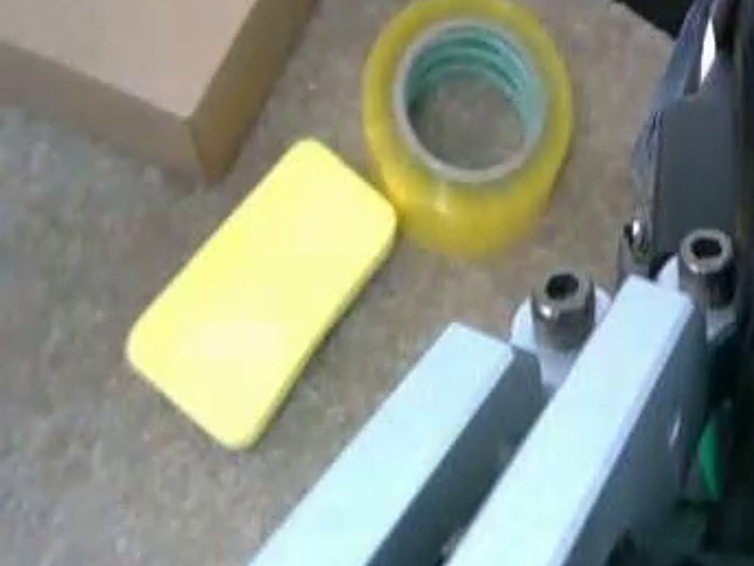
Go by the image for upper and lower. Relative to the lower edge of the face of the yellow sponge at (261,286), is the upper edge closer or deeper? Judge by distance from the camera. deeper
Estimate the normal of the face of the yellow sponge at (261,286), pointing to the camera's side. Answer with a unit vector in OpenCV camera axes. [0.00, -0.35, -0.94]
